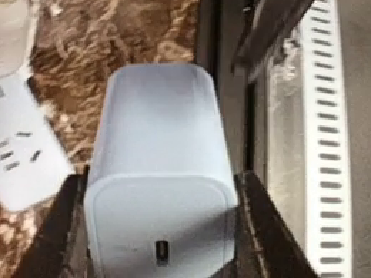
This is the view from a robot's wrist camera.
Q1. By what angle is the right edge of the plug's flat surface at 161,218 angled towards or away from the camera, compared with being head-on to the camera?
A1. away from the camera by 1 deg

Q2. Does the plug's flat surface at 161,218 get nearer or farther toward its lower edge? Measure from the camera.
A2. farther

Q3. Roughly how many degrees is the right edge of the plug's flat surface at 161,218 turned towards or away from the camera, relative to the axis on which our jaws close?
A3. away from the camera by 1 deg

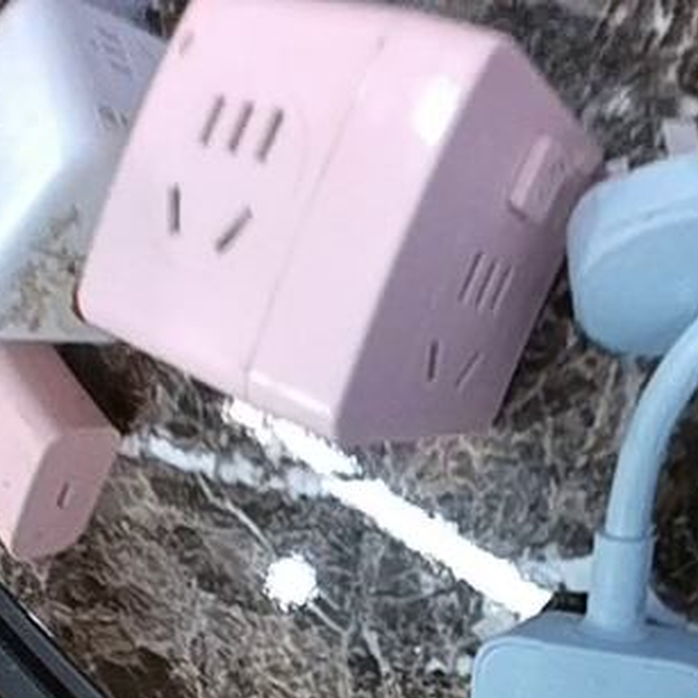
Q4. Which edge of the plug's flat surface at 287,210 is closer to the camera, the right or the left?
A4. the right edge

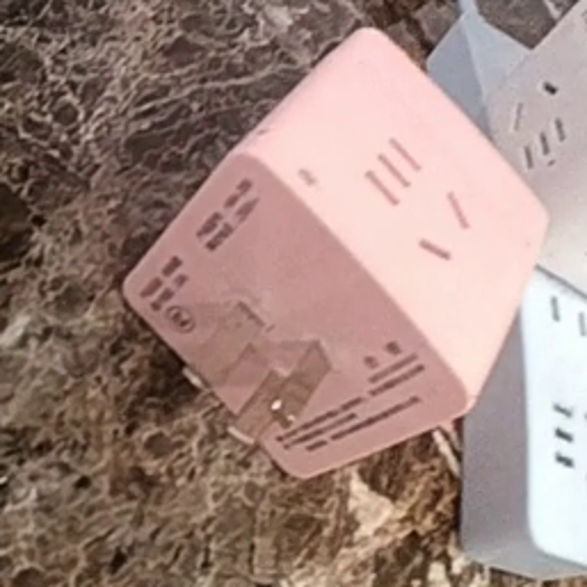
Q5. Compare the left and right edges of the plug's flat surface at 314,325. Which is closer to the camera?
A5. the right edge

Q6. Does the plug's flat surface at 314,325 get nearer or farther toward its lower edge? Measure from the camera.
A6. farther

